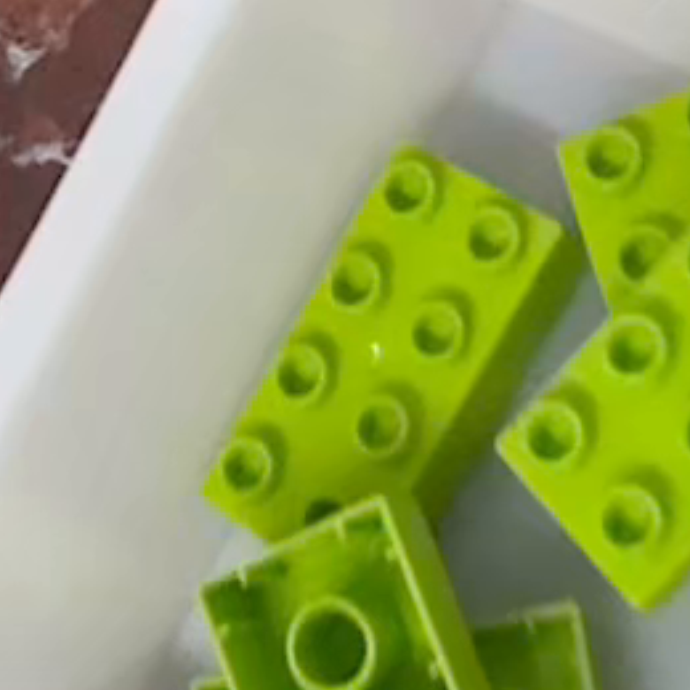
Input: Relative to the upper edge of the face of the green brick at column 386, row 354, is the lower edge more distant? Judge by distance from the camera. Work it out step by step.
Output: Normal (right, down, forward): [-0.32, -0.26, -0.91]
Result: no
